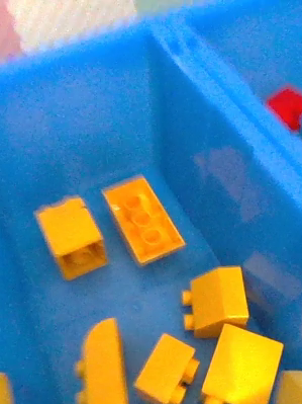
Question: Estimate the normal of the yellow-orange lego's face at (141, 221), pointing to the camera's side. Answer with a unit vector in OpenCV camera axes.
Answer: [-0.11, -0.50, -0.86]

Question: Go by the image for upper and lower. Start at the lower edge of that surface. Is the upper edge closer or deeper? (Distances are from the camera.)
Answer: deeper

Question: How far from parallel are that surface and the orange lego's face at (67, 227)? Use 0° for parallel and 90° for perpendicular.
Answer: 10°

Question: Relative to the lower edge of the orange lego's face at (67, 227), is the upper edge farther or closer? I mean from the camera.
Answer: farther

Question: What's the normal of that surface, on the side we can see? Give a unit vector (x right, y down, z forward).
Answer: [-0.06, -0.64, -0.76]

